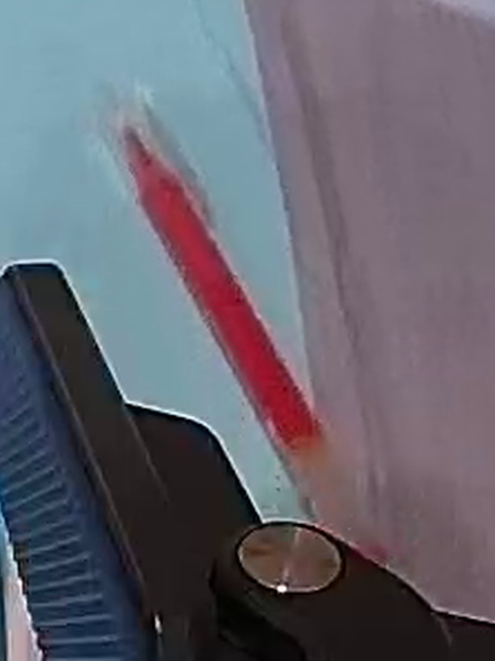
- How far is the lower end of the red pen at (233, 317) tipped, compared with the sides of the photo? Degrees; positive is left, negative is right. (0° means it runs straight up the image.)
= -28
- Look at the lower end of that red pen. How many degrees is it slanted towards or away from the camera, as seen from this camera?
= 31° towards the camera
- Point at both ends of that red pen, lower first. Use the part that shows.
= (344, 527) and (117, 108)
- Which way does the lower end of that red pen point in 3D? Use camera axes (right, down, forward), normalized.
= [0.43, 0.76, -0.48]
